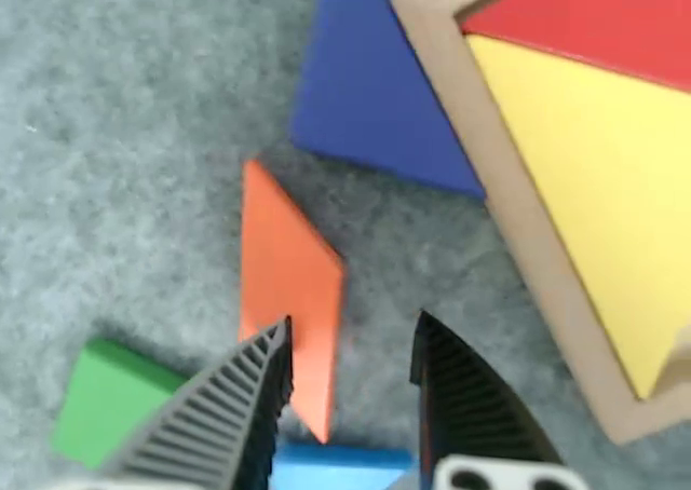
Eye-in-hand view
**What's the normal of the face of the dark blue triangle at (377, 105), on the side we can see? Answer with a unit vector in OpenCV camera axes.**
(-0.02, 0.24, -0.97)

